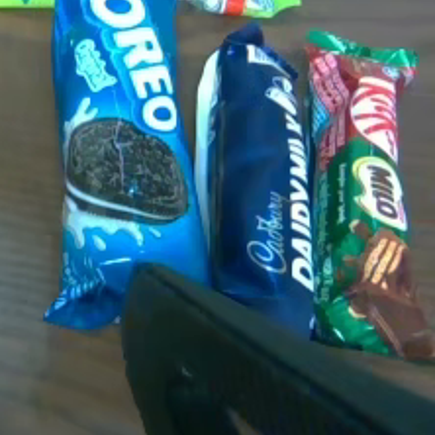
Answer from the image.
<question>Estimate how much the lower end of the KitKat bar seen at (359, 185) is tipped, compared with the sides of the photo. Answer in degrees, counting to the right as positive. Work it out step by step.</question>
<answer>Ends: lower (369, 351); upper (351, 29)
Result: 3</answer>
